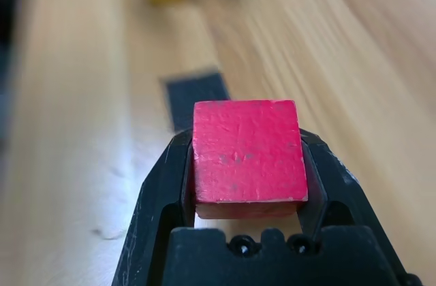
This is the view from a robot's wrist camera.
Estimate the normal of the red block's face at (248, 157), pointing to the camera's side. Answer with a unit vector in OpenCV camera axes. [-0.04, -0.38, -0.92]
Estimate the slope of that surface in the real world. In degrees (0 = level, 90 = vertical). 4 degrees
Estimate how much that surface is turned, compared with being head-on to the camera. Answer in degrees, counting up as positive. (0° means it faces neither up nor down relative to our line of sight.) 19
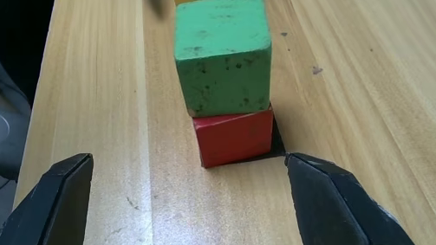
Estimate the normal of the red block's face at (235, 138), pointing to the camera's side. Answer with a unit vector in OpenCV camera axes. [0.24, 0.72, -0.66]
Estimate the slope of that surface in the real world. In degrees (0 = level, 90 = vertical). 86 degrees
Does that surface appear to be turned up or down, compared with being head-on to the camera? down
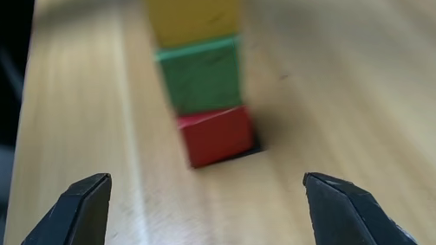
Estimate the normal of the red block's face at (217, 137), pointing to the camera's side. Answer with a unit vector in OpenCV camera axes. [0.33, 0.64, -0.70]
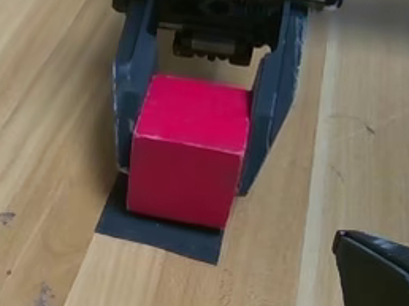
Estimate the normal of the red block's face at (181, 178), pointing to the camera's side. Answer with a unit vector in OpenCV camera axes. [-0.12, 0.61, -0.78]
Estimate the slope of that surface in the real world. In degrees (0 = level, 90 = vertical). 88 degrees
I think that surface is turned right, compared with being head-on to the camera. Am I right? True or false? false
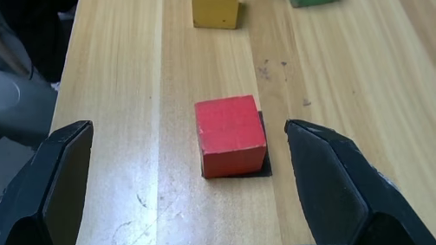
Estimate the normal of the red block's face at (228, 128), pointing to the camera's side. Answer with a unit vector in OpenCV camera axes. [0.02, -0.48, -0.87]
